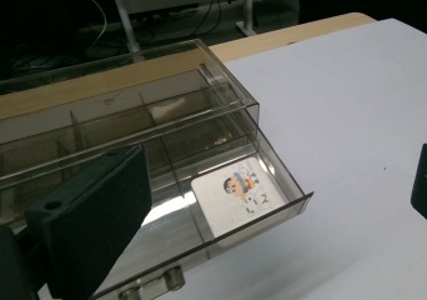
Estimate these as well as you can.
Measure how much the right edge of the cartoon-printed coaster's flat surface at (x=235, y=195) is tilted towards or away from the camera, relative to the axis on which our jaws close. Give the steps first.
Normal (right, down, forward): [-0.08, -0.60, -0.79]
Line between the fingertips: [0.98, 0.00, -0.18]
Result: 4° away from the camera
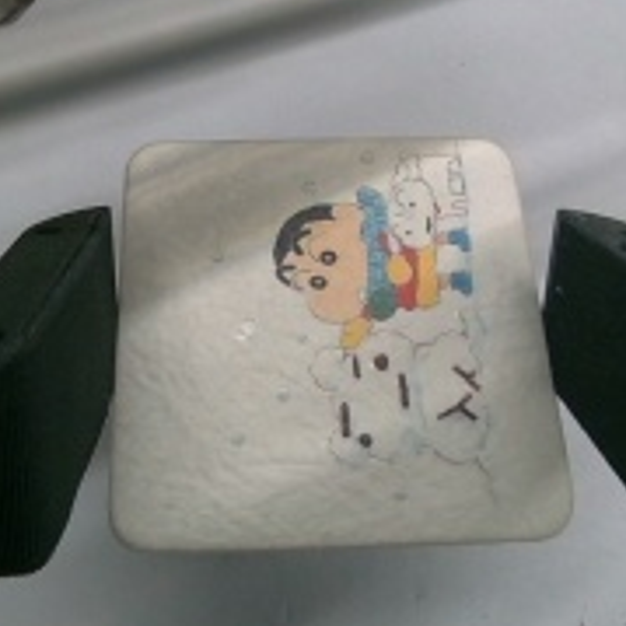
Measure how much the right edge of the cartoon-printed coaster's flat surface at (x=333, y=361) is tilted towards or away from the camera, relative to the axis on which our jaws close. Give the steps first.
Normal (right, down, forward): [0.06, -0.29, -0.96]
Line between the fingertips: [1.00, 0.00, 0.04]
Result: 2° away from the camera
